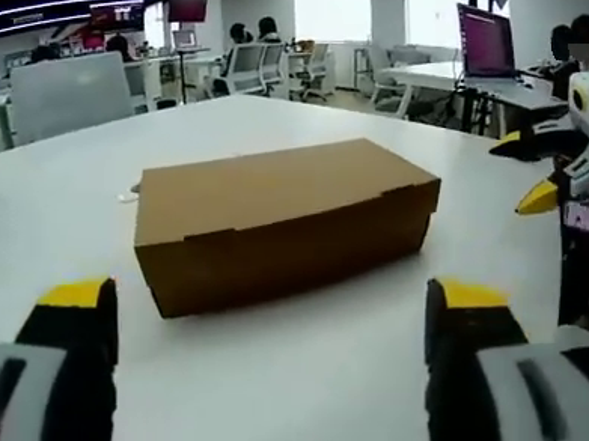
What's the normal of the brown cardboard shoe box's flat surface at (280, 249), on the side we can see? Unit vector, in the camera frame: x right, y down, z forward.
(0.38, 0.54, -0.75)
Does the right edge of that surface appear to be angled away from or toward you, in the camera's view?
away
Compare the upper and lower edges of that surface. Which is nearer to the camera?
upper
